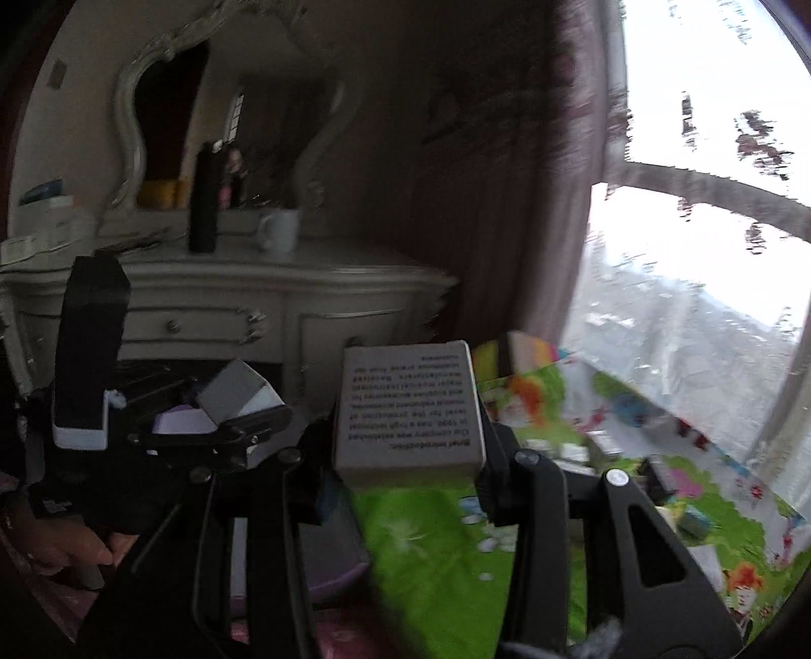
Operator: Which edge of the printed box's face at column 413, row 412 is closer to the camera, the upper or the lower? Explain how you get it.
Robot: Normal (right, down, forward): x=-0.07, y=-0.64, z=-0.77
Result: The lower edge.
